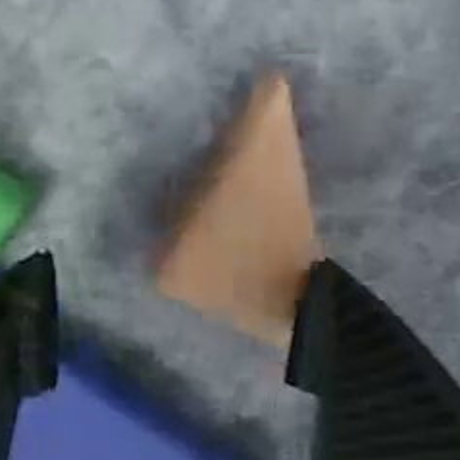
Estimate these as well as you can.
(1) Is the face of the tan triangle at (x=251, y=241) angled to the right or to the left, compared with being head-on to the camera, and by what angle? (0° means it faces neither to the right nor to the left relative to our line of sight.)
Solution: 13 degrees right
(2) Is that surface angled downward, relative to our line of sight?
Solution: yes
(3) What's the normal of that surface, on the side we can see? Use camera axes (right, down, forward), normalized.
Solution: [0.17, 0.47, -0.87]
